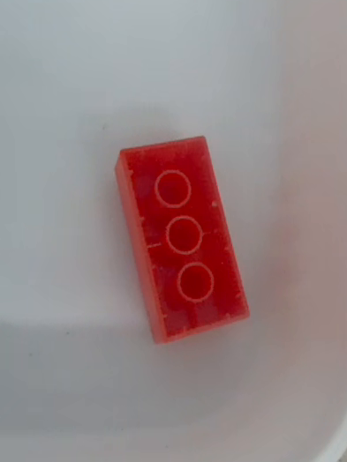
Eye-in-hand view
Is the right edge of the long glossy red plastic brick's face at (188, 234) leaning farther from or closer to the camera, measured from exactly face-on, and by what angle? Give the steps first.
Normal (right, down, forward): [0.11, -0.16, -0.98]
Result: Farther from the camera by 8 degrees
